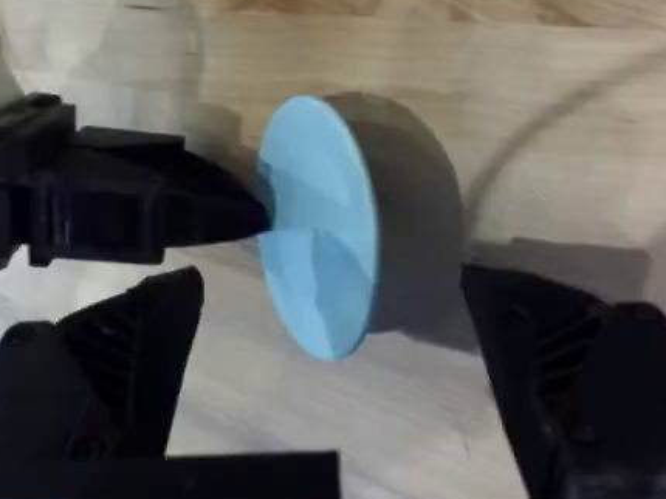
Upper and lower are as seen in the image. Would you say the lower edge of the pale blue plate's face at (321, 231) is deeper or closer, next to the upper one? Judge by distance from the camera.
deeper
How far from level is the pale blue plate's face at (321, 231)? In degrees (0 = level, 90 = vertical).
29 deg
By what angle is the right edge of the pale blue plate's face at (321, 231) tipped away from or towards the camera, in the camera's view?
towards the camera by 64 deg
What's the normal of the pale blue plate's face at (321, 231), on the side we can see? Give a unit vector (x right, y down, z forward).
(-0.88, 0.11, -0.46)
